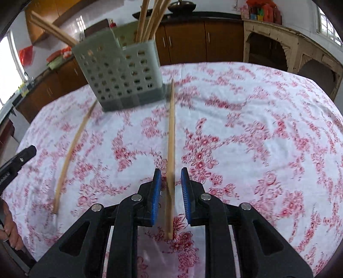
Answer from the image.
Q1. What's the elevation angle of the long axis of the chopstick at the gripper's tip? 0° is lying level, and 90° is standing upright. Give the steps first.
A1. Ends: lower <168, 239>; upper <172, 79>
Axis, upper to lower (right, down, forward): [-0.02, 0.79, -0.62]
Up: [-0.14, -0.61, -0.78]
Result: 0 deg

